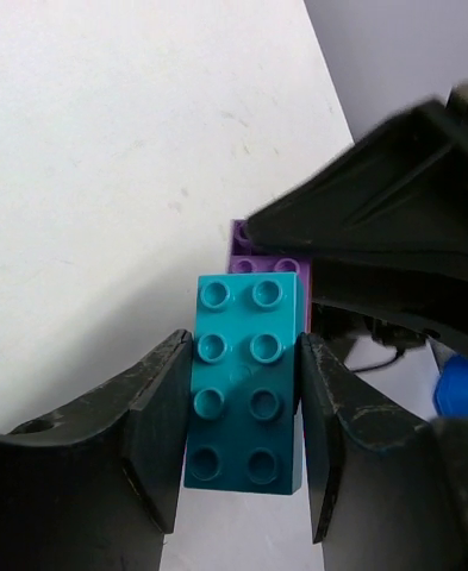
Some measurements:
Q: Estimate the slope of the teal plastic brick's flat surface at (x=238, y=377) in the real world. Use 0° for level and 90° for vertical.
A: 60 degrees
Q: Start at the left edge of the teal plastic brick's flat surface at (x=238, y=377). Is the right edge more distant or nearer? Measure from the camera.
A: Nearer
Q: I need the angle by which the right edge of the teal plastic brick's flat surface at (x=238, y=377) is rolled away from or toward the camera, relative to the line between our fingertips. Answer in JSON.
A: {"direction": "toward", "degrees": 8}
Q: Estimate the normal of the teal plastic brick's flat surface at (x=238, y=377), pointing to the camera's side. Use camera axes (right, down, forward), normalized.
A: (-0.21, -0.31, -0.93)
